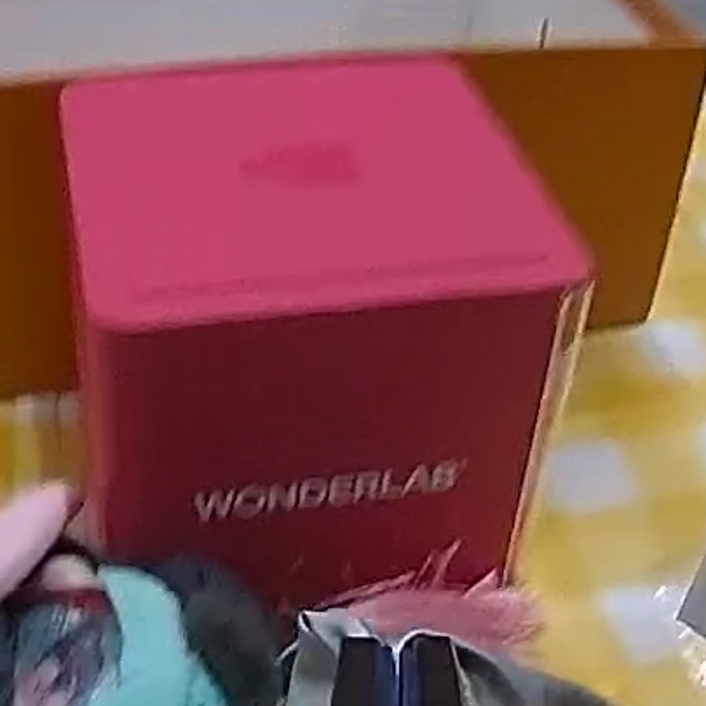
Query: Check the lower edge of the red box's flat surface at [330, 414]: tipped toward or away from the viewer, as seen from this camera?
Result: Away from the viewer
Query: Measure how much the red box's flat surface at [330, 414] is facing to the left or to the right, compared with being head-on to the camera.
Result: 17 degrees to the right
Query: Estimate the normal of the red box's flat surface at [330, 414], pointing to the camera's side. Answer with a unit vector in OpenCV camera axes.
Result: (0.24, 0.60, -0.77)
